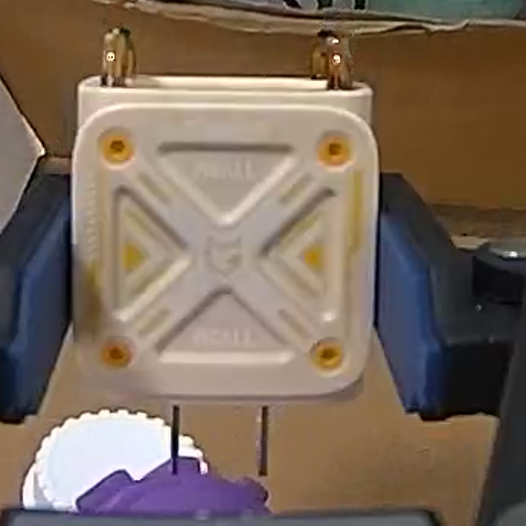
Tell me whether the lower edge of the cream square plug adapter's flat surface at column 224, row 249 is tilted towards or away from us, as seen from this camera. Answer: away from us
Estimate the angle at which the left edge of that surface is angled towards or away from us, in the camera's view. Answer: towards us by 4 degrees
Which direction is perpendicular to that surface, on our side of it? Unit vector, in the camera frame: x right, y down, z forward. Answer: (0.09, 0.22, -0.97)
